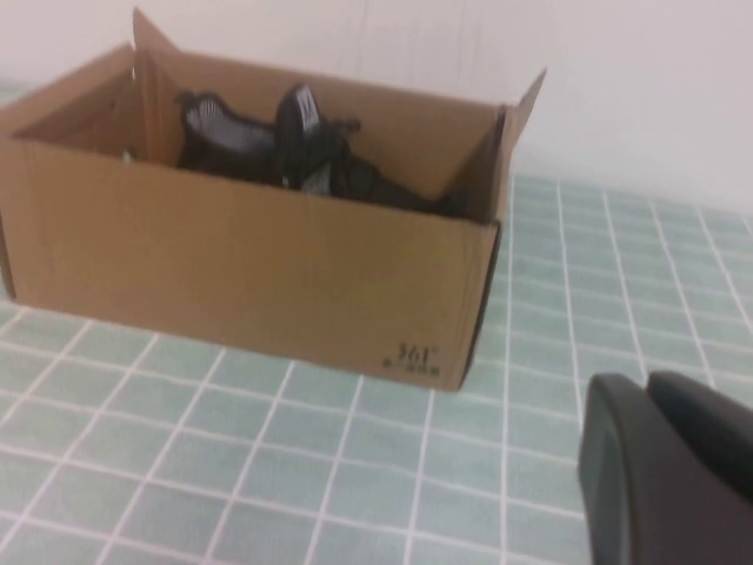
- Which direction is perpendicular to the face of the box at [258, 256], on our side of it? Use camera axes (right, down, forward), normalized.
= [-0.20, 0.57, -0.80]
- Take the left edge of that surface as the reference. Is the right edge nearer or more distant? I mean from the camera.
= nearer
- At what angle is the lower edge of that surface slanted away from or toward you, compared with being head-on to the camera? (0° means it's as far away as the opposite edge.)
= away by 35 degrees
